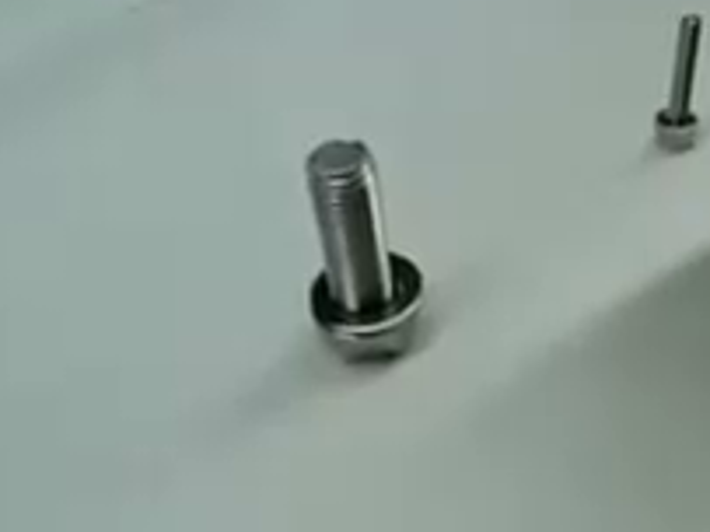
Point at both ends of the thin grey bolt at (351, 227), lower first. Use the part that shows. (368, 315) and (335, 140)
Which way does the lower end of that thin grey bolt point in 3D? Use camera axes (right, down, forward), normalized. [0.16, 0.79, 0.59]
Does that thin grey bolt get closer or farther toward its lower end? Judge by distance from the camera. Farther.
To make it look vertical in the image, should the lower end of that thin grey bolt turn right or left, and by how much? Turn it 11° left.
